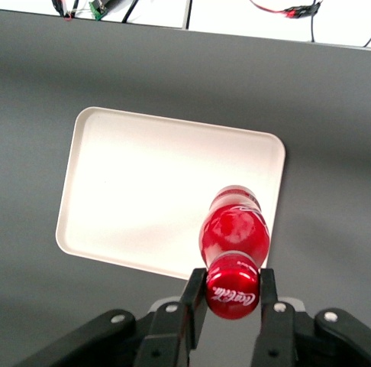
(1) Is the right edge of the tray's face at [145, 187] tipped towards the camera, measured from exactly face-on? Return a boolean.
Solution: True
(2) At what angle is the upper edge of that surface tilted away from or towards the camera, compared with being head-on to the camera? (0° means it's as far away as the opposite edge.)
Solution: Away by 1°
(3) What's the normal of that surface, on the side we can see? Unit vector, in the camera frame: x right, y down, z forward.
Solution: (-0.30, -0.02, -0.95)
